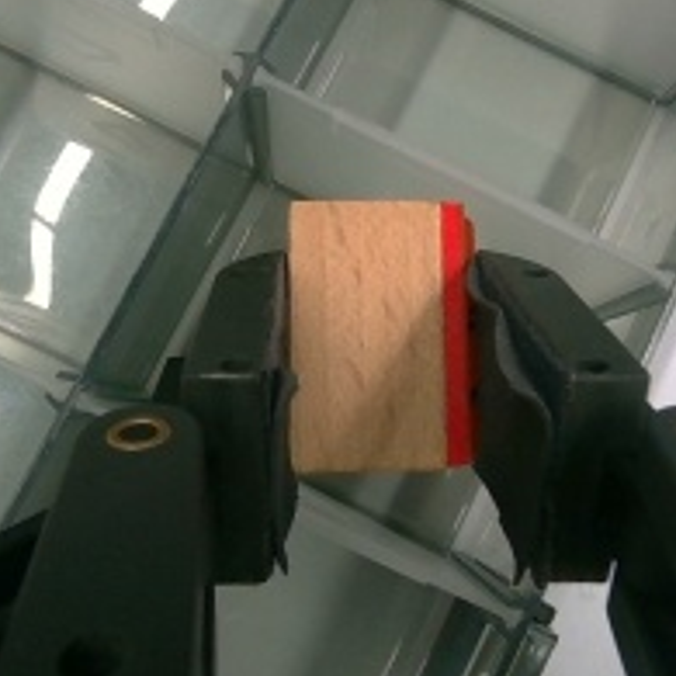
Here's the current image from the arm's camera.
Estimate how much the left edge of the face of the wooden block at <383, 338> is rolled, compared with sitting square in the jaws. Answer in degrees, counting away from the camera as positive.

-2

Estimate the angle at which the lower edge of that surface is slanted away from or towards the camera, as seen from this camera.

4° towards the camera

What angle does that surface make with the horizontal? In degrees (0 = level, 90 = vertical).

3°

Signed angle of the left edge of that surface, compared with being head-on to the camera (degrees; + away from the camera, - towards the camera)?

-6

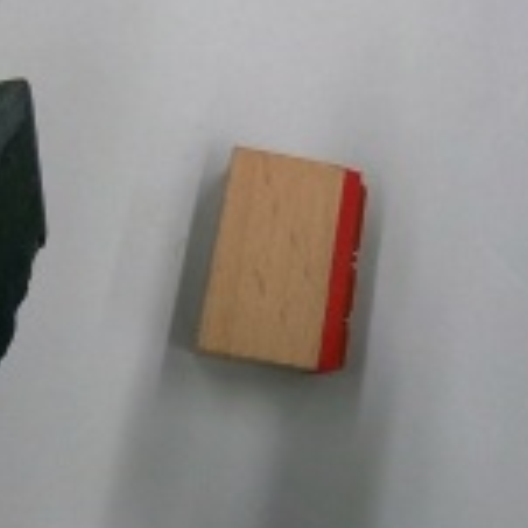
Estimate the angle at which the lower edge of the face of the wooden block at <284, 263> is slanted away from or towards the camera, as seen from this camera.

10° towards the camera

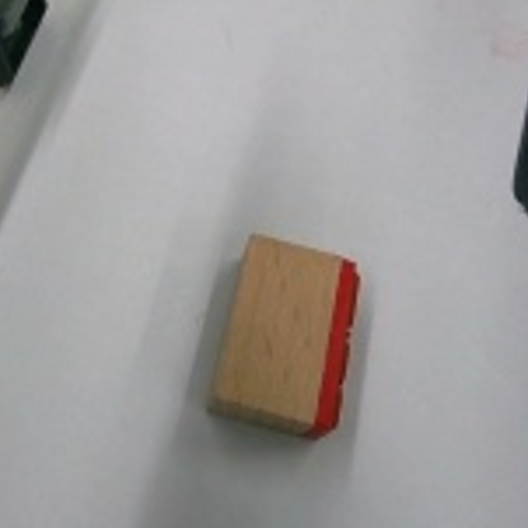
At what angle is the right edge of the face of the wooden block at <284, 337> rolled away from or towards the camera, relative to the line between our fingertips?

4° away from the camera

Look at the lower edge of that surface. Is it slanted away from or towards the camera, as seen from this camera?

towards the camera

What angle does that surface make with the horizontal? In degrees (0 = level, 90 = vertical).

1°

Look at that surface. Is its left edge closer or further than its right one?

closer

